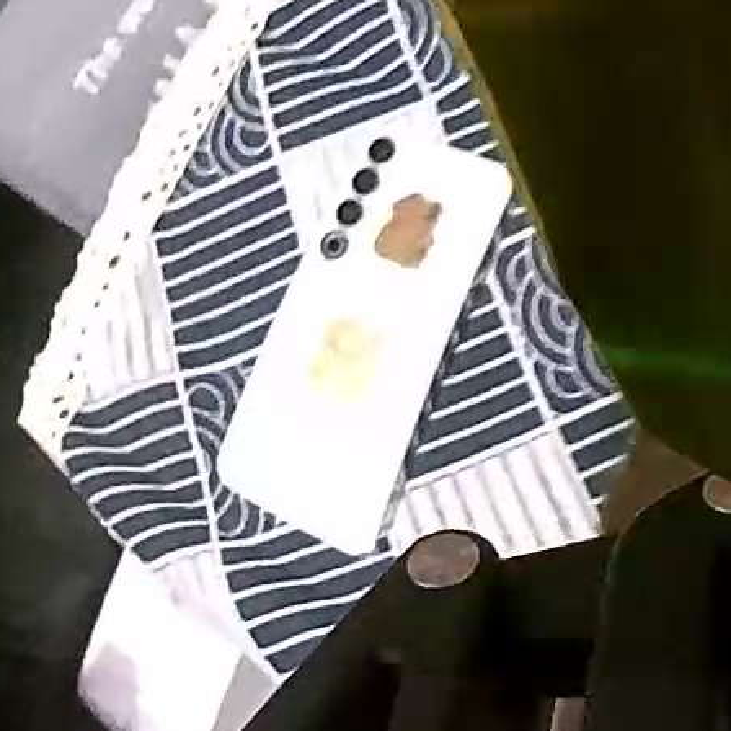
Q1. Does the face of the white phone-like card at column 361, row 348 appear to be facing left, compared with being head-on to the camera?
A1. Yes

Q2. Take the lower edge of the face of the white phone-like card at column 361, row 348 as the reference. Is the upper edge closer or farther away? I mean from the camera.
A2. Farther away

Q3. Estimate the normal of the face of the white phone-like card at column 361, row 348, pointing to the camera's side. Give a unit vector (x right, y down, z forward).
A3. x=-0.40, y=-0.31, z=-0.86

